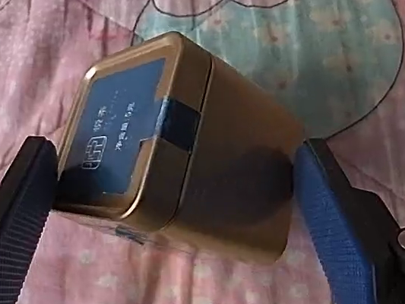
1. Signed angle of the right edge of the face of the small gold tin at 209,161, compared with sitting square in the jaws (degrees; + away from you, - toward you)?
37
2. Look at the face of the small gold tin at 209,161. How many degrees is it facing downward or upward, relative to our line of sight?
4 degrees upward
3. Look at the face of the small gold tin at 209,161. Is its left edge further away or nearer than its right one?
nearer
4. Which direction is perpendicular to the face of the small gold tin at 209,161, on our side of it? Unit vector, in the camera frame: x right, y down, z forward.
x=0.65, y=-0.06, z=-0.75
